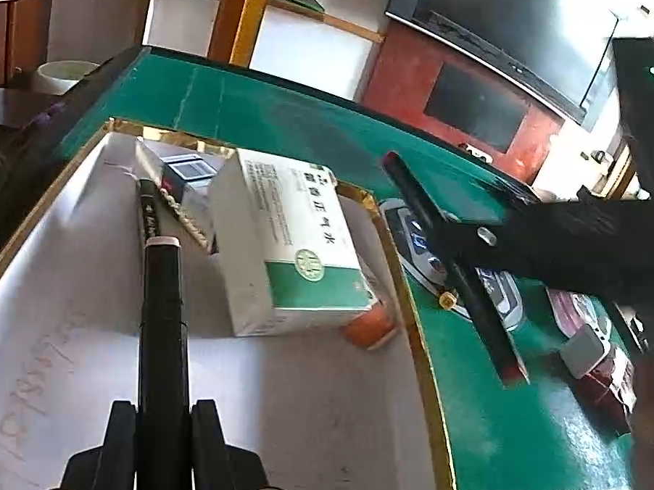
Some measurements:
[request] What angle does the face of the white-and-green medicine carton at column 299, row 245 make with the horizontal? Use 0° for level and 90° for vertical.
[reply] 22°
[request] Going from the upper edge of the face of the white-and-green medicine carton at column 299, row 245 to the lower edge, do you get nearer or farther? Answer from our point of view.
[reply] Nearer
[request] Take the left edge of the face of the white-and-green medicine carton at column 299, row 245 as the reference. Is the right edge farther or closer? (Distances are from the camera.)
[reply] Farther
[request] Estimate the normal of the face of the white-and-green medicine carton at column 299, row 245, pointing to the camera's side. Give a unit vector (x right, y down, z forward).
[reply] x=0.59, y=-0.47, z=-0.66
